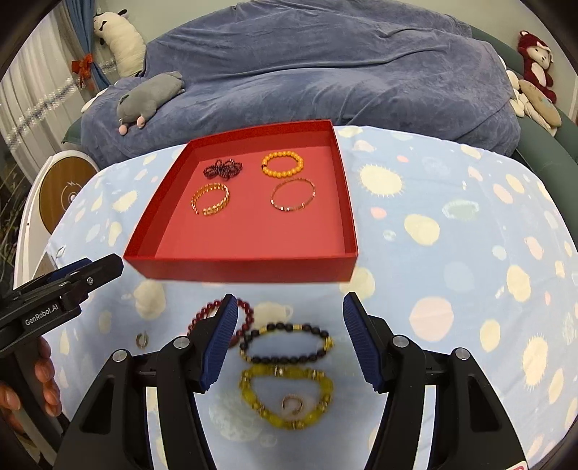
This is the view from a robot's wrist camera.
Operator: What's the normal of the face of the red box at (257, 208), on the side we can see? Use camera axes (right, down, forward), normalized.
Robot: x=-0.13, y=-0.59, z=-0.80
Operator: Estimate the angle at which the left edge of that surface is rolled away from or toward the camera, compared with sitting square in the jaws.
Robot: away from the camera by 7 degrees
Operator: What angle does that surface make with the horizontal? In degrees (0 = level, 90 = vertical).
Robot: 0 degrees
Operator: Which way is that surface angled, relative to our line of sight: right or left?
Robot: left
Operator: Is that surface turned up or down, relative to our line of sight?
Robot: up
